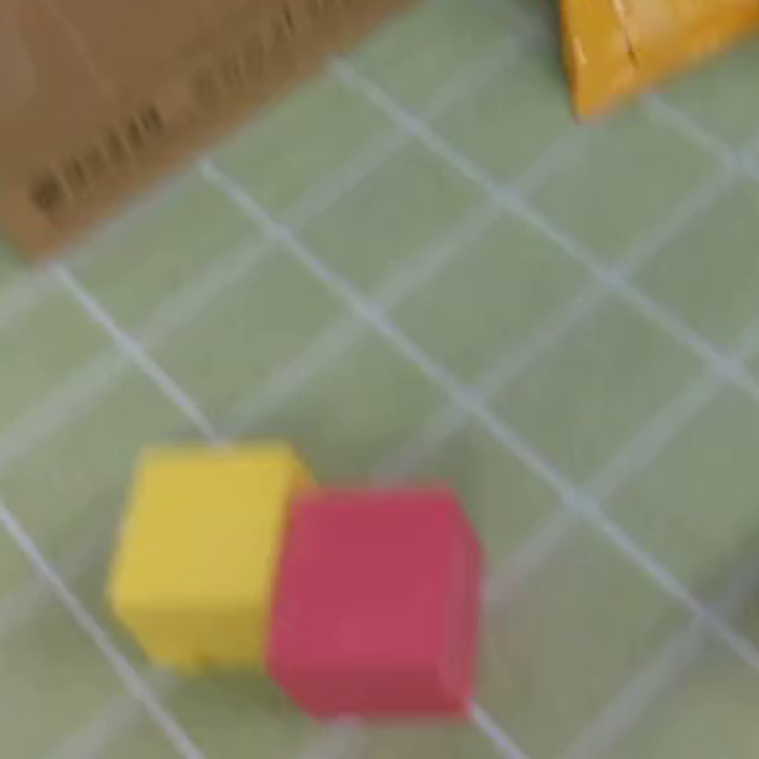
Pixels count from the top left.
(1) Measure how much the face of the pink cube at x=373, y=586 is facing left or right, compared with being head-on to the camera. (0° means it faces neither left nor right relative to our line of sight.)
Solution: 17 degrees left.
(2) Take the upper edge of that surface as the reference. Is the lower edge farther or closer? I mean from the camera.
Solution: Closer.
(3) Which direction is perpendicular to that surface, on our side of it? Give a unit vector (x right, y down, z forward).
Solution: [-0.27, -0.46, -0.85]
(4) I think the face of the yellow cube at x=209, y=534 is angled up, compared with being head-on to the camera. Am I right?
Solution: Yes.
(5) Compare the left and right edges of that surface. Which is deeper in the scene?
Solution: Left.
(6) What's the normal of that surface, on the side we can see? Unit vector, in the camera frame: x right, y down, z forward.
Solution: [-0.30, -0.46, -0.83]
